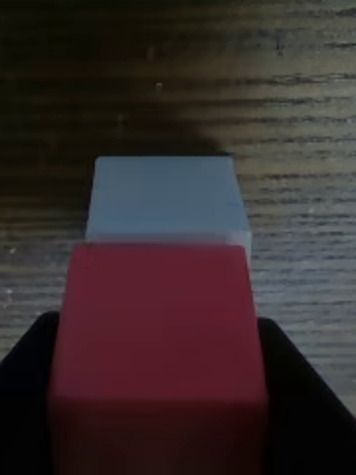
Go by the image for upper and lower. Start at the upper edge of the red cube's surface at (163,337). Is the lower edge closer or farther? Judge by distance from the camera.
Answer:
closer
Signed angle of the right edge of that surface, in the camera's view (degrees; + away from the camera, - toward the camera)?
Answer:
1
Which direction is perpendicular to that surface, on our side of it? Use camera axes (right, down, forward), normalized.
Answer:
(0.02, -0.72, -0.69)
